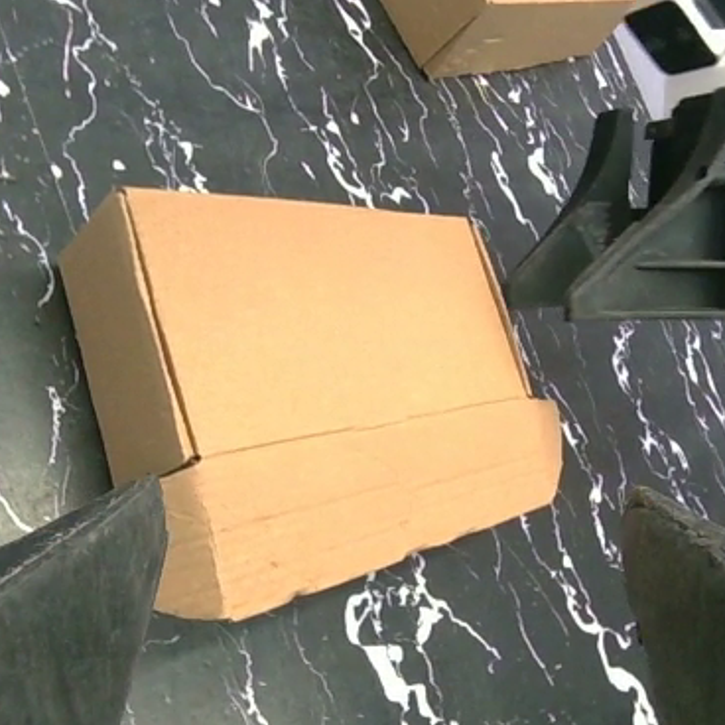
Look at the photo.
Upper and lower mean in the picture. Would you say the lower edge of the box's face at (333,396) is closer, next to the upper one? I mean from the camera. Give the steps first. Normal (right, down, forward): (0.62, -0.36, -0.70)
Result: yes
